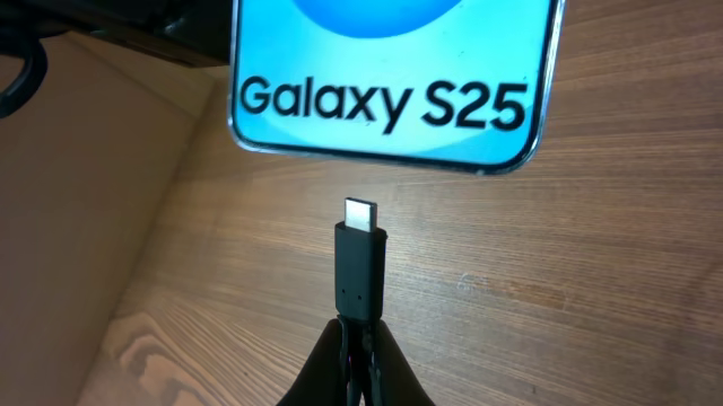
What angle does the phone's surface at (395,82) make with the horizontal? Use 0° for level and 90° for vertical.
33 degrees.
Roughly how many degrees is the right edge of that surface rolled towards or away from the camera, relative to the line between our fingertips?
Towards by 19 degrees.
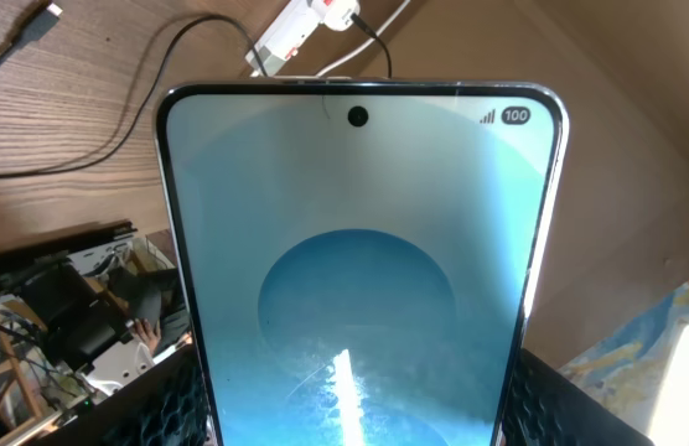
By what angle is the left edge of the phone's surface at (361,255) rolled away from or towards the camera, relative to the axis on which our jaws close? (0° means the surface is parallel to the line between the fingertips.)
Away by 2 degrees.
